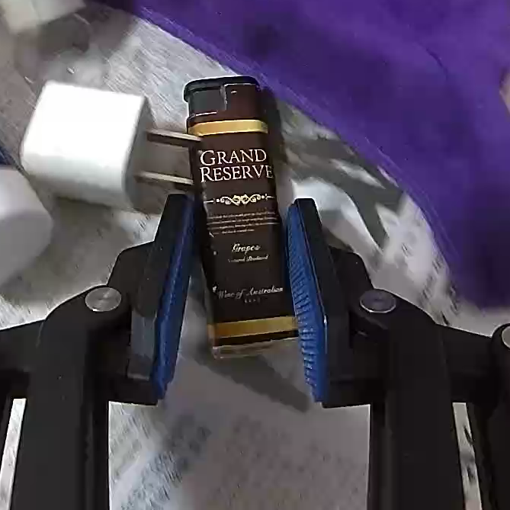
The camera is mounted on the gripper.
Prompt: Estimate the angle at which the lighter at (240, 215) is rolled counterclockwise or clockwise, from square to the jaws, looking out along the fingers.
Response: counterclockwise by 7°

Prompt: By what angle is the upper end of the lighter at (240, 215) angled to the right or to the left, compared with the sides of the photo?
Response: to the left by 5°

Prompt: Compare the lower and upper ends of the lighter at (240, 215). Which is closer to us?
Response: the lower end

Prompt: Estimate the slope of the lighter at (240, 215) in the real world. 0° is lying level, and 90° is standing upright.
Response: 3°

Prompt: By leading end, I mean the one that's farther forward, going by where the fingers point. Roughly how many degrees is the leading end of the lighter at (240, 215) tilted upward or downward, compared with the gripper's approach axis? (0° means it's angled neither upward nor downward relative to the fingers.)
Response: upward by 48°

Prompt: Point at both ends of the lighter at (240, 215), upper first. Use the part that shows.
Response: (228, 76) and (254, 353)

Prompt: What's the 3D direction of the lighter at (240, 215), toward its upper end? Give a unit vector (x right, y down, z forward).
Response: x=-0.10, y=-0.99, z=0.13

